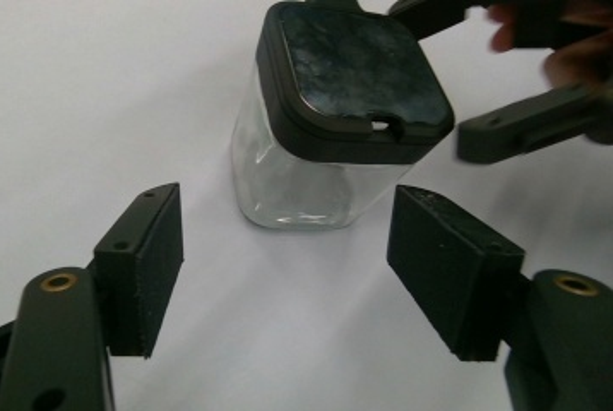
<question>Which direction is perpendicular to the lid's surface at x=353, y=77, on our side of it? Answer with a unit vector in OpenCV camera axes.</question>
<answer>[0.32, -0.47, -0.82]</answer>
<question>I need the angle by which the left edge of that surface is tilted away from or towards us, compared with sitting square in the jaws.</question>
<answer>towards by 11°</answer>
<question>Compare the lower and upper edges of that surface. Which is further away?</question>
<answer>upper</answer>
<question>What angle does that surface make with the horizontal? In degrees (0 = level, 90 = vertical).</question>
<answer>2°</answer>
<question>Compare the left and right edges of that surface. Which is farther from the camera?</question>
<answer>right</answer>
